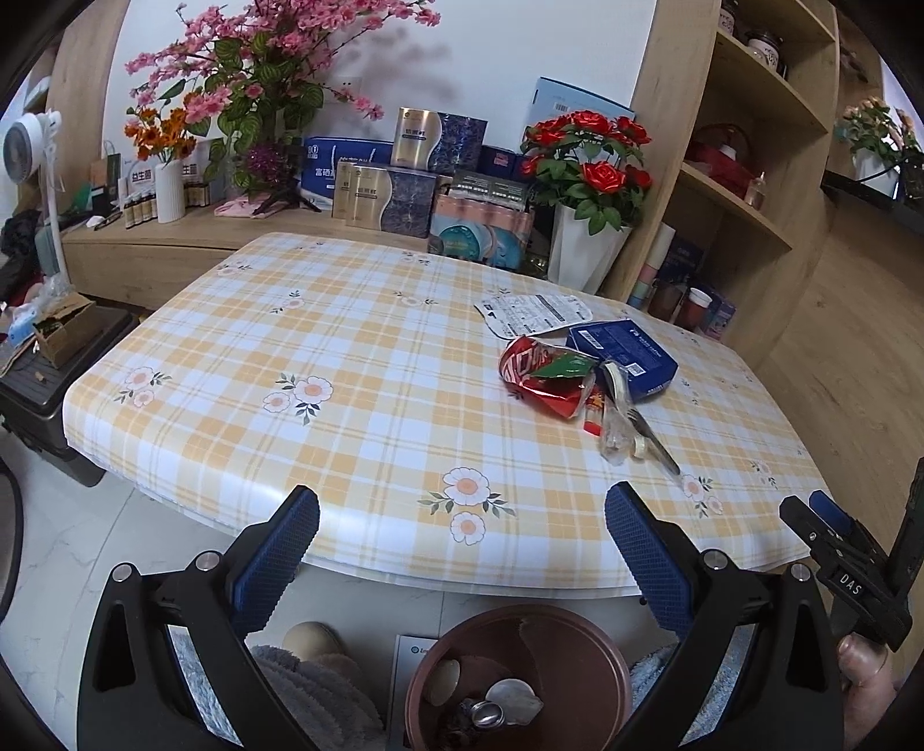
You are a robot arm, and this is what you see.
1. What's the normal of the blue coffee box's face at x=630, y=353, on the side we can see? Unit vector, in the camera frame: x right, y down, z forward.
[0.20, -0.71, -0.67]
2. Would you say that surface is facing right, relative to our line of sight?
Yes
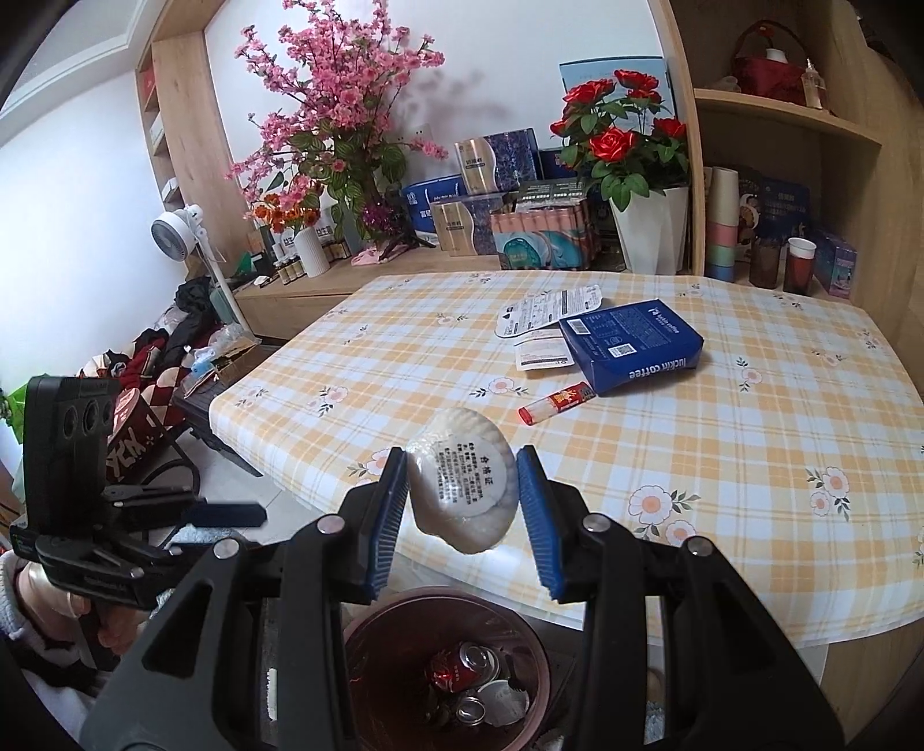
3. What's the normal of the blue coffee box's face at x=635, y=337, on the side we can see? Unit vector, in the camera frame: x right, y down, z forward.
[-0.24, -0.78, -0.58]
